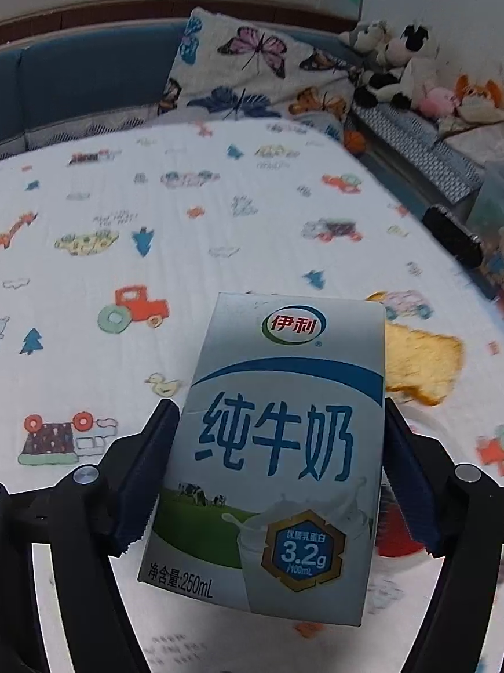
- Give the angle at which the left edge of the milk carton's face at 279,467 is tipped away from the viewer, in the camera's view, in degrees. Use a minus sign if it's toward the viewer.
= 4
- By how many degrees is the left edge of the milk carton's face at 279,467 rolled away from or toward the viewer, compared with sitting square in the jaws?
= away from the viewer by 5°
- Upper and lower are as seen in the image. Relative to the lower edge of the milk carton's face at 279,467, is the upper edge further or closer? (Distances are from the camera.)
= further
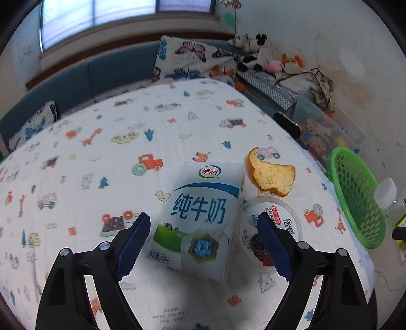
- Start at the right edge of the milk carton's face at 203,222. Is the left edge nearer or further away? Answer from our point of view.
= further away
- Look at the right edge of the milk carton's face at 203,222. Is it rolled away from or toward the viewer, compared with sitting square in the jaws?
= toward the viewer
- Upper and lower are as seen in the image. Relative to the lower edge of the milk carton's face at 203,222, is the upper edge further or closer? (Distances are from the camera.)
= further
